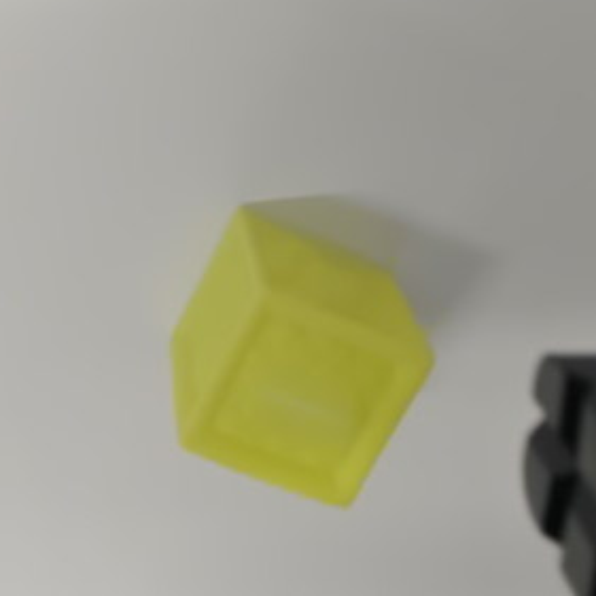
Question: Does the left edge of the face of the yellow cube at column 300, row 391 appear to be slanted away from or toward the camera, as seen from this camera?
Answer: Toward.

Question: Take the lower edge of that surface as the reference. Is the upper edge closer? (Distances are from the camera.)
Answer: Yes.

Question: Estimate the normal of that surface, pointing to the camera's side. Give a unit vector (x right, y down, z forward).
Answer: [0.17, 0.48, -0.86]

